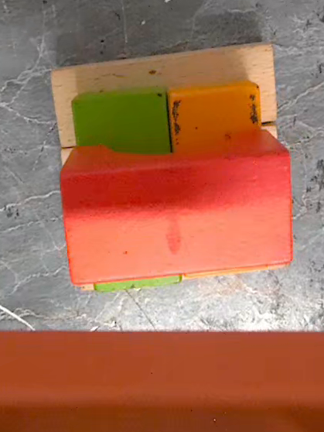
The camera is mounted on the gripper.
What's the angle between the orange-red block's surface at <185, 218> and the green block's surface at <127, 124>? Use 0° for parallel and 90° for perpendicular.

2 deg

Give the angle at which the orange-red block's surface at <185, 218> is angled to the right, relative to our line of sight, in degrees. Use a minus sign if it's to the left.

5

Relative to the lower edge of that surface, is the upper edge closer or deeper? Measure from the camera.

Closer

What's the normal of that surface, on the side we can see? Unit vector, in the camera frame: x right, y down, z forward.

[0.04, 0.34, -0.94]

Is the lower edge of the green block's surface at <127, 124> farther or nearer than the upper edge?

Farther

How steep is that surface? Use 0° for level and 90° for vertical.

2 deg

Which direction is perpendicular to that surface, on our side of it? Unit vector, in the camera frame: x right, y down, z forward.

[0.02, 0.31, -0.95]

